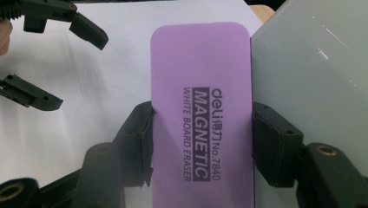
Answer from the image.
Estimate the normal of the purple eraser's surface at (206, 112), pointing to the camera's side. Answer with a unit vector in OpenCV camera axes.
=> (-0.11, 0.03, -0.99)
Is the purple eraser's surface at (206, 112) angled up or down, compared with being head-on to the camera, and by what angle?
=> down by 4°
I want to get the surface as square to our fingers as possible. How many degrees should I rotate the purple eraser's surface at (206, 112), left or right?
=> turn it right by 7°
